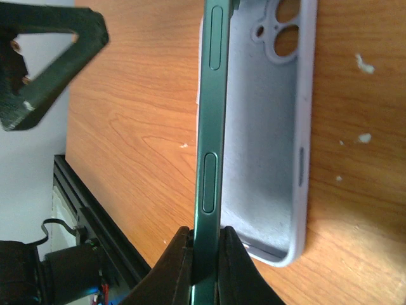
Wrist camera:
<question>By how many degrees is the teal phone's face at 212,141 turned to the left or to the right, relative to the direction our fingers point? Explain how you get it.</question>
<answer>Normal (right, down, forward): [-0.05, 0.08, -1.00]
Fingers: [0.01, -0.47, 0.88]
Result: 2 degrees left</answer>
